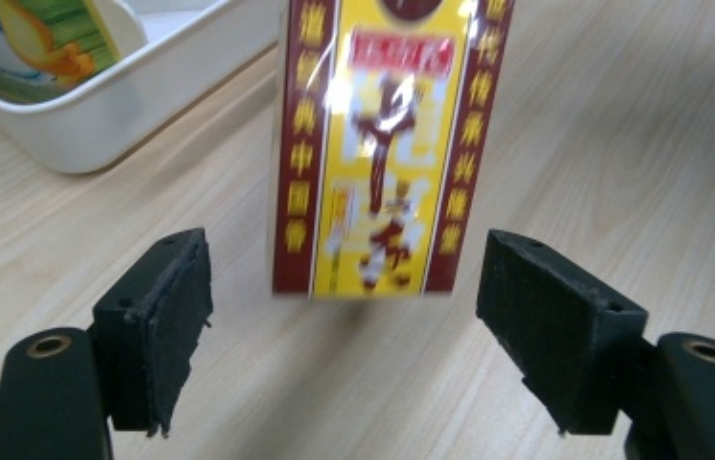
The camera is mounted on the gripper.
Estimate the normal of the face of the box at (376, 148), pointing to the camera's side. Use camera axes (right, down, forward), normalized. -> [0.20, 0.27, -0.94]
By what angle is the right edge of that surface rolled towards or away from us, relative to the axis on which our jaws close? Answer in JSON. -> {"direction": "away", "degrees": 5}
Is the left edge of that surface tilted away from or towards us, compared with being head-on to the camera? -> towards
